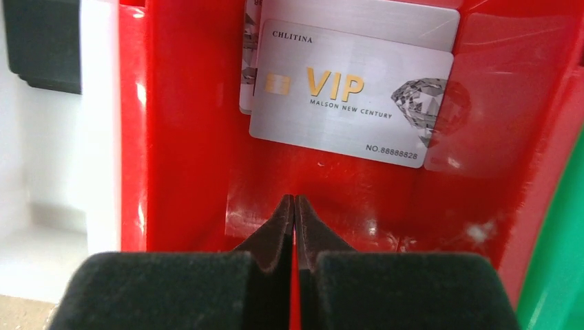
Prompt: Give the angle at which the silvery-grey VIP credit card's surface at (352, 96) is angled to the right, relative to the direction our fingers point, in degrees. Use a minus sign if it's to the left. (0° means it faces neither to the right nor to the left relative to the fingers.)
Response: -6

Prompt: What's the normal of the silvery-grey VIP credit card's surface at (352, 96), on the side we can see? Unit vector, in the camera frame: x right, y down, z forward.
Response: x=-0.11, y=0.30, z=-0.95

